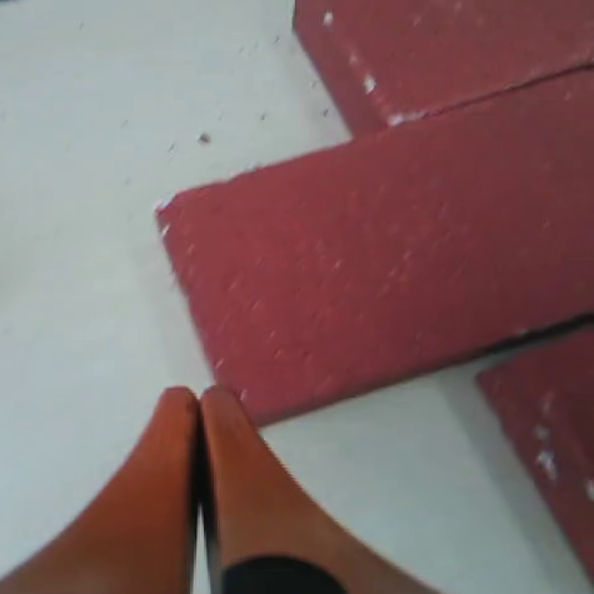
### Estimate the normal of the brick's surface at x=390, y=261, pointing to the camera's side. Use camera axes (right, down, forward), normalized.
x=0.11, y=-0.32, z=-0.94

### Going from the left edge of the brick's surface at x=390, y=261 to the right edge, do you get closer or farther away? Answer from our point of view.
farther away

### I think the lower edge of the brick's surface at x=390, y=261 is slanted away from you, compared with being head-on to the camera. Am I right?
nope

